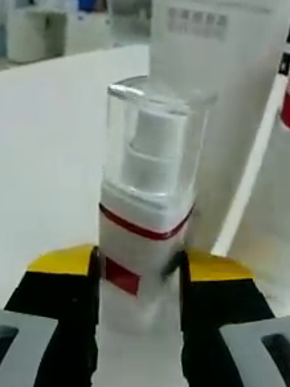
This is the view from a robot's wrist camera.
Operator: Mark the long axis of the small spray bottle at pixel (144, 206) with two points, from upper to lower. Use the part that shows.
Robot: (163, 79) and (123, 331)
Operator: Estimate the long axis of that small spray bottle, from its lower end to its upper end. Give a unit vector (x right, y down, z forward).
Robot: [0.13, -0.86, -0.49]
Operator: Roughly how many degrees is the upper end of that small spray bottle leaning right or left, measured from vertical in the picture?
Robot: right by 9 deg
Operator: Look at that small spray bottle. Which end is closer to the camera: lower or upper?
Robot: upper
